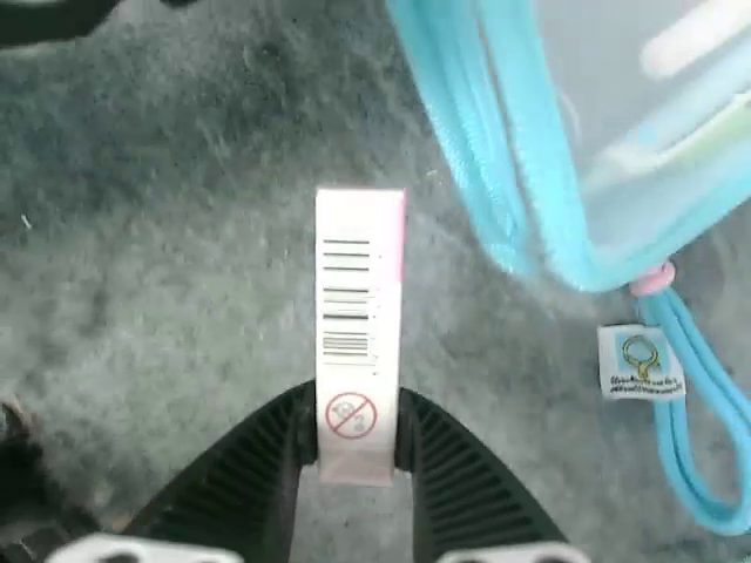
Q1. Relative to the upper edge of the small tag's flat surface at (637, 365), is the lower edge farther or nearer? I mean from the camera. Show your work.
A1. Normal (right, down, forward): (0.02, 0.33, -0.94)
Result: farther

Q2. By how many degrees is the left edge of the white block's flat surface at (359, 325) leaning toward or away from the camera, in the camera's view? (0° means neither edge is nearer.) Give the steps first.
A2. Normal (right, down, forward): (-0.03, 0.35, -0.94)
Result: away by 4°

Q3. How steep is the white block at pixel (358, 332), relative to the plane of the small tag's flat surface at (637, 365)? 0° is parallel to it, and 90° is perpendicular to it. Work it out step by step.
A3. Ends: upper (361, 188); lower (355, 486)
Axis, lower to upper (right, down, forward): (0.03, -0.94, -0.35)
Other normal: (0.02, 0.33, -0.94)
Result: 2°

